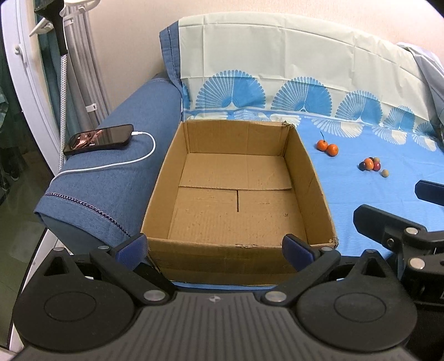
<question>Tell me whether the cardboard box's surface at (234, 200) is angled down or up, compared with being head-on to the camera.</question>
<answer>Up</answer>
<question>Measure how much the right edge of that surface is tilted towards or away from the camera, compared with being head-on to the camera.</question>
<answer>3° away from the camera</answer>
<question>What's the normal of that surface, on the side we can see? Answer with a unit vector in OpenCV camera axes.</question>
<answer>x=-0.01, y=-0.72, z=-0.70</answer>
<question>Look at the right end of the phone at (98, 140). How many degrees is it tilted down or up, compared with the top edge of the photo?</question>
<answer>12° up</answer>
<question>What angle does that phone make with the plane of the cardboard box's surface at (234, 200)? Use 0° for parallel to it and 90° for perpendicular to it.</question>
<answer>3°</answer>
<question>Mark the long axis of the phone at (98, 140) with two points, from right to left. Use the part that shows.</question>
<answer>(134, 133) and (62, 148)</answer>
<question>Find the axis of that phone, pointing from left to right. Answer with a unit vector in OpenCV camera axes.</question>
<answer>x=0.97, y=-0.14, z=0.21</answer>
